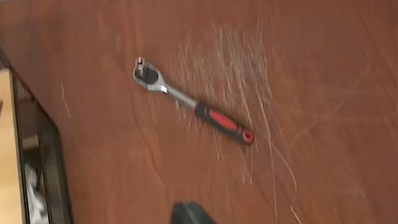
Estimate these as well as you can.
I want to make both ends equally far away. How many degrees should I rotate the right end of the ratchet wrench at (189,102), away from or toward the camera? turn it 20° away from the camera
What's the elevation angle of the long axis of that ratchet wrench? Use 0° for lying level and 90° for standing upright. 5°
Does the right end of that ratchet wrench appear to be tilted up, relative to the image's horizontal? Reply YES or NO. NO
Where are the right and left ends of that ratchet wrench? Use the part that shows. (253,141) and (132,67)
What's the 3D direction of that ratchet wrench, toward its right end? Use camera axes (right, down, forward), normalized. [0.83, 0.47, -0.30]
